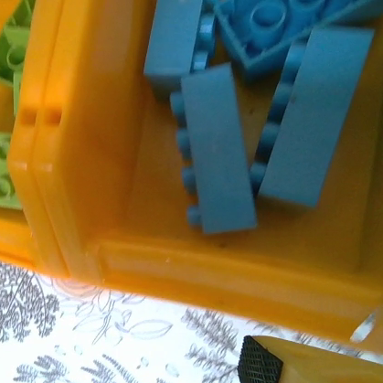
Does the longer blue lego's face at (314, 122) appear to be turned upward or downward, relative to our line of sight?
Up
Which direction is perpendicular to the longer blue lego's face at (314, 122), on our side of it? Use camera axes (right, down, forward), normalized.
x=-0.12, y=-0.16, z=-0.98
